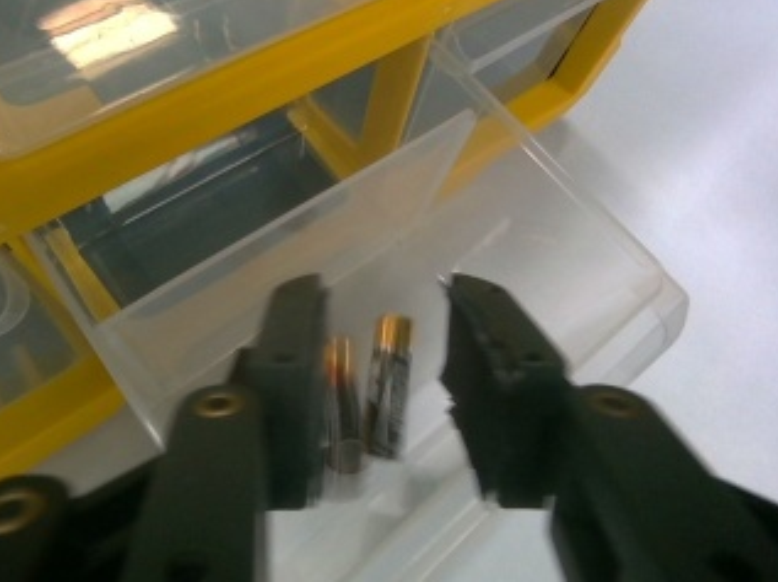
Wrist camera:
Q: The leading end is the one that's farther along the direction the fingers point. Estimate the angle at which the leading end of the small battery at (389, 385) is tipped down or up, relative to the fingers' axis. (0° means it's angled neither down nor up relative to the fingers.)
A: 46 degrees up
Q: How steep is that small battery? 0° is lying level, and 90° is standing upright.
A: 2 degrees
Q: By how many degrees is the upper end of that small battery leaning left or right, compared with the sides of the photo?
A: 4 degrees right
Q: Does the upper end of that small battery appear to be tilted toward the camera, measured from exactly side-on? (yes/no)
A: No
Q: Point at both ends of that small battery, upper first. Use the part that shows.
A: (394, 315) and (385, 458)
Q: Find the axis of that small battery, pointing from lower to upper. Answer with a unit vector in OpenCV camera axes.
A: x=0.06, y=-0.89, z=0.45
